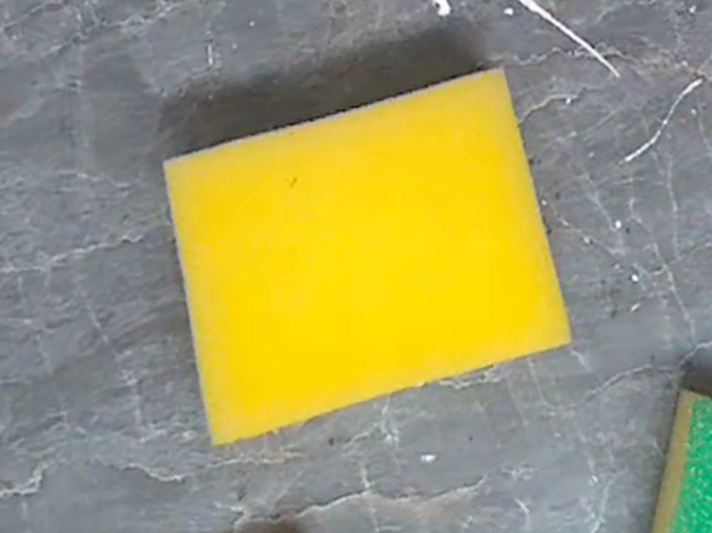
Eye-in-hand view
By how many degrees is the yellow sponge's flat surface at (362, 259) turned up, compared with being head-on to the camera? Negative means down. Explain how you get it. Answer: Normal (right, down, forward): (-0.04, 0.01, -1.00)
Result: -1
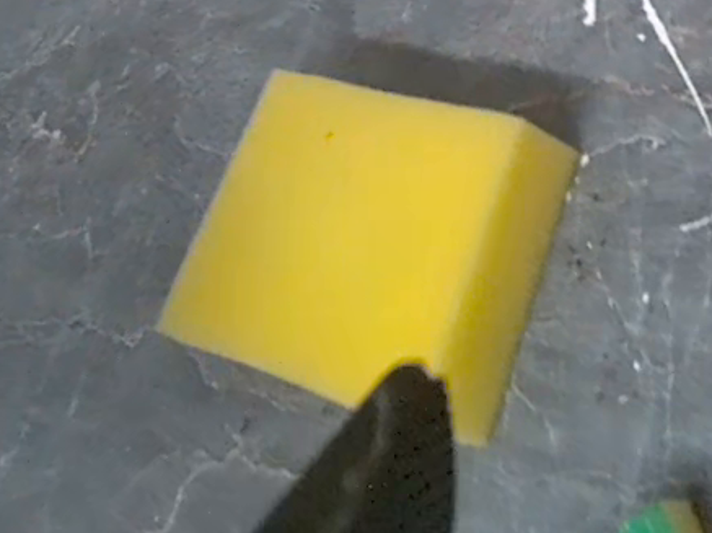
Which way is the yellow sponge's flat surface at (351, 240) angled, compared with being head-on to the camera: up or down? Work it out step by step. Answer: Normal (right, down, forward): (-0.66, -0.22, -0.72)
Result: Up
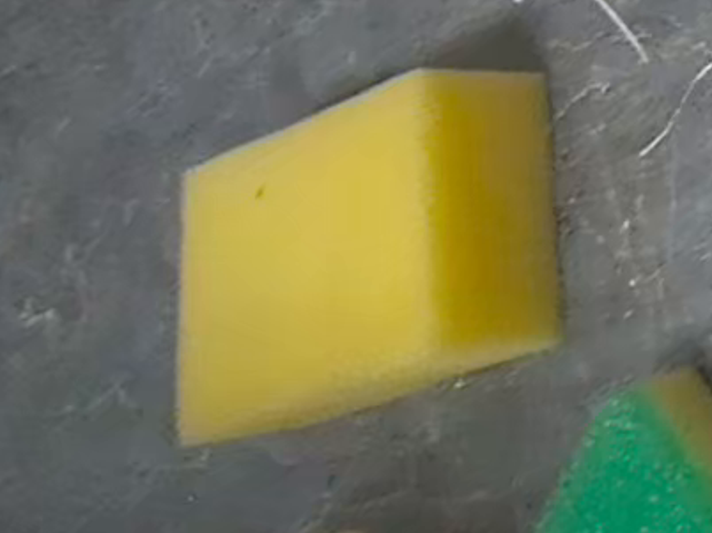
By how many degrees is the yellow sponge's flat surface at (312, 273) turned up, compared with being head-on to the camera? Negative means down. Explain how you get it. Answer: Normal (right, down, forward): (-0.88, 0.03, -0.47)
Result: -4
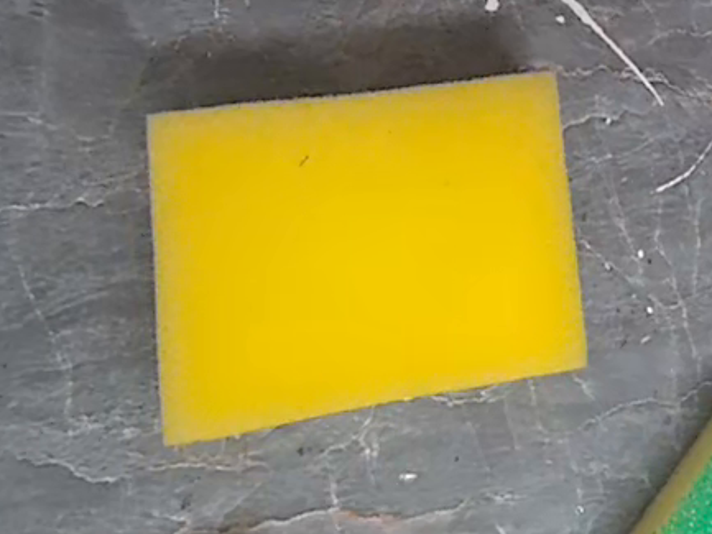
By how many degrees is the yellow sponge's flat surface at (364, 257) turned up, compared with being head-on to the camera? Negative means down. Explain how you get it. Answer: Normal (right, down, forward): (0.03, 0.00, -1.00)
Result: 1
